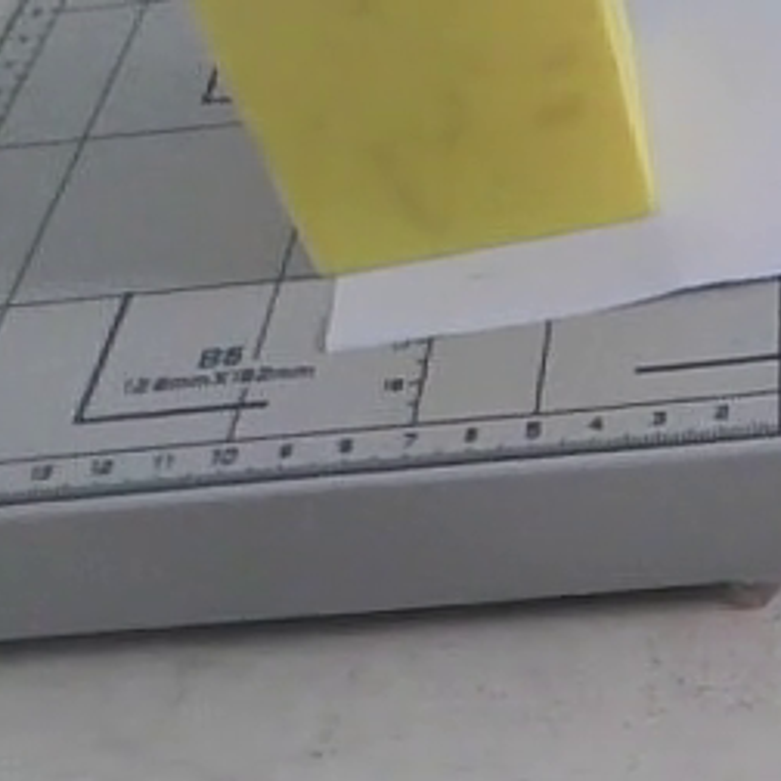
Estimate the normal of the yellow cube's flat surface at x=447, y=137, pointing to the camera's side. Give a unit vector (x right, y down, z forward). (-0.02, 0.68, -0.73)
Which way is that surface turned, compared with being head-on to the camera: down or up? Down.
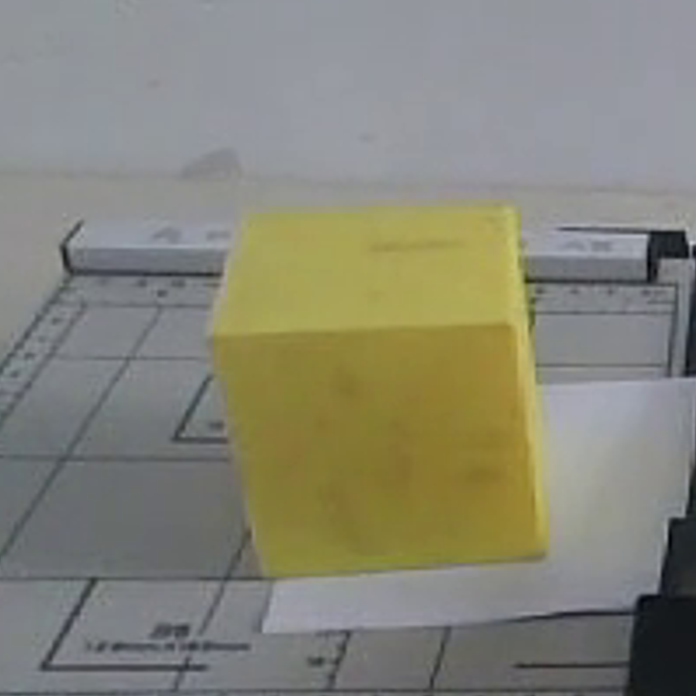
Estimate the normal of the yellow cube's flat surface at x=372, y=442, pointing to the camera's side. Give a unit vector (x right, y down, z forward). (-0.07, 0.47, -0.88)
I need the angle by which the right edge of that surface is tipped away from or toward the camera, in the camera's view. 3° toward.
